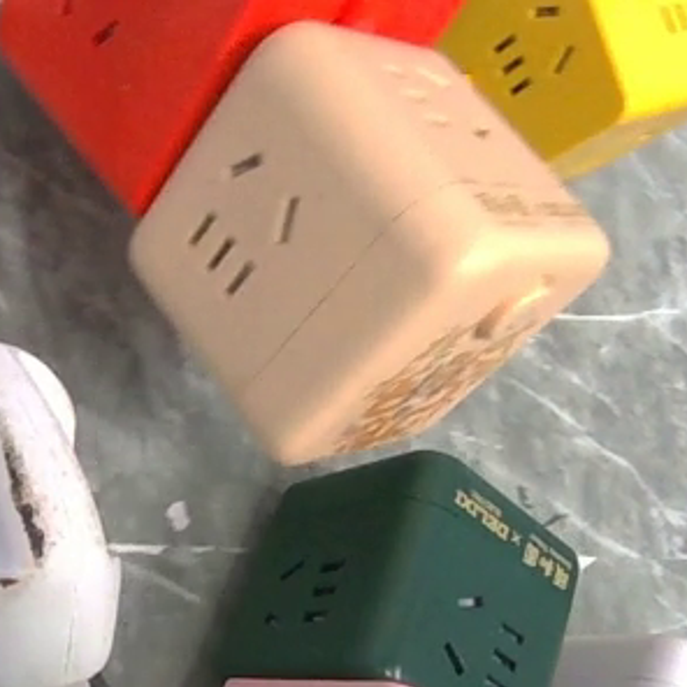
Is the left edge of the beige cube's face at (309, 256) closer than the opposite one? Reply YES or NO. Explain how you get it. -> Normal (right, down, forward): [-0.47, -0.02, -0.88]
Result: NO
